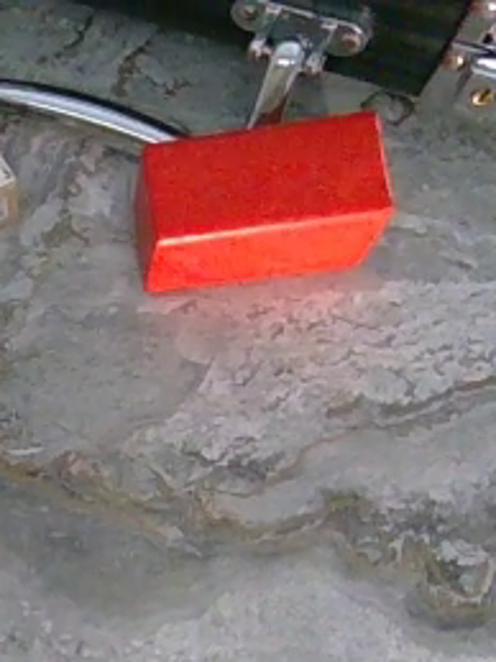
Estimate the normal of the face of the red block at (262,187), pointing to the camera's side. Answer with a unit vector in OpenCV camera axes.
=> x=0.18, y=-0.38, z=-0.91
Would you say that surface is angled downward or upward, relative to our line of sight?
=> Up.
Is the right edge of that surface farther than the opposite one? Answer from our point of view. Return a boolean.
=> True
